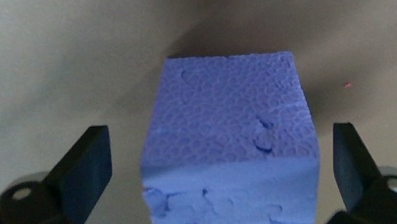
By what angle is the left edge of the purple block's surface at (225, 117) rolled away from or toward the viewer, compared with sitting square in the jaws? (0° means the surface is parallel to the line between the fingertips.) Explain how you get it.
Normal (right, down, forward): (-0.11, -0.71, -0.69)
Line between the fingertips: (0.99, 0.00, -0.12)
Result: 2° away

